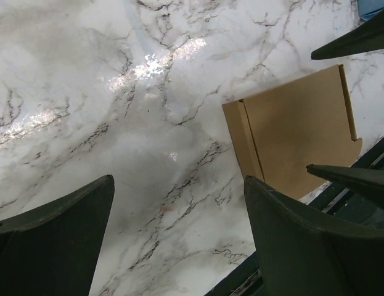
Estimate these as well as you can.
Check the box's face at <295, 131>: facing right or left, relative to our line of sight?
right
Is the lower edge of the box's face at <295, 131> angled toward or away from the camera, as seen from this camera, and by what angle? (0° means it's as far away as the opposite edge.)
0 degrees
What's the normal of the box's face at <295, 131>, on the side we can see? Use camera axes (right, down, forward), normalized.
(0.42, 0.05, -0.91)
